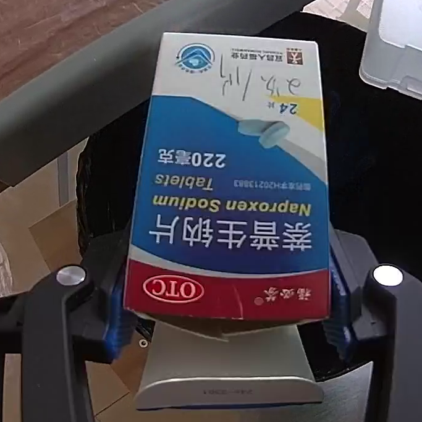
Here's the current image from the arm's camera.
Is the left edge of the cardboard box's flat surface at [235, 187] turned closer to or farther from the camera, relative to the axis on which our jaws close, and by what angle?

1 degree closer

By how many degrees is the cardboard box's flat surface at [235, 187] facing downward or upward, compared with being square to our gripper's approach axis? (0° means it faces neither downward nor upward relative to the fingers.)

40 degrees up

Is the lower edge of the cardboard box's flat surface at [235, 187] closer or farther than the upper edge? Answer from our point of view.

Closer

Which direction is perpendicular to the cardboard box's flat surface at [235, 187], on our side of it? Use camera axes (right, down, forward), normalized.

(-0.01, -0.17, -0.99)

